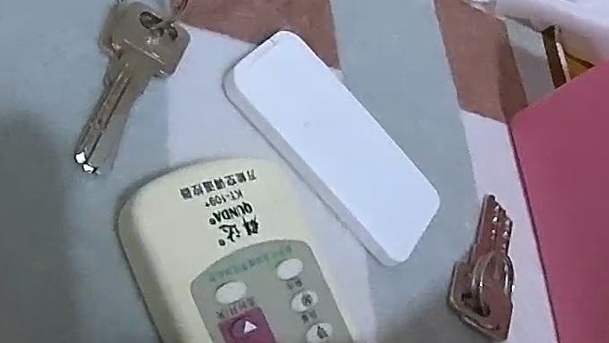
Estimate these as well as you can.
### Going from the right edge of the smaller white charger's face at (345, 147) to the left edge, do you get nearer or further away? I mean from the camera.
Nearer.

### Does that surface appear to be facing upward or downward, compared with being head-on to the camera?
Up.

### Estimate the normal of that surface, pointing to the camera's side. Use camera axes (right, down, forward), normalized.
(0.54, -0.35, -0.77)

